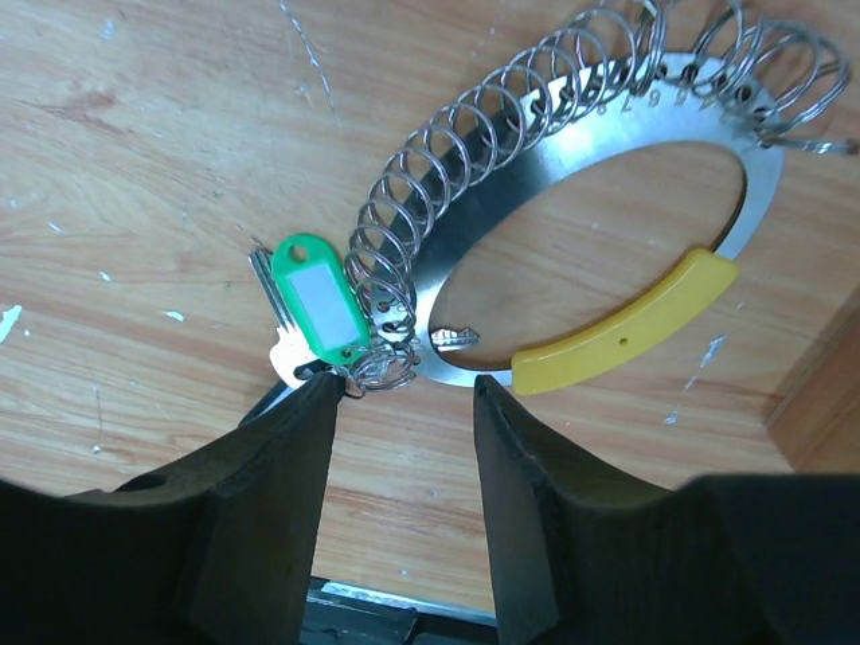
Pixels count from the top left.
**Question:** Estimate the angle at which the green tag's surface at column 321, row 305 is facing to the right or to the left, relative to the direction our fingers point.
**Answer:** 1 degree left.

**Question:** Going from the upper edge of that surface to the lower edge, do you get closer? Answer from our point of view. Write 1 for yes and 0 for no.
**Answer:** 0

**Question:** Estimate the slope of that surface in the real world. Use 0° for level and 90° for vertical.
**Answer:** 6 degrees.

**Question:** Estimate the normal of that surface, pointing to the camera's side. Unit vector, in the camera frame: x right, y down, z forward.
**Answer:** (-0.01, 0.43, -0.90)

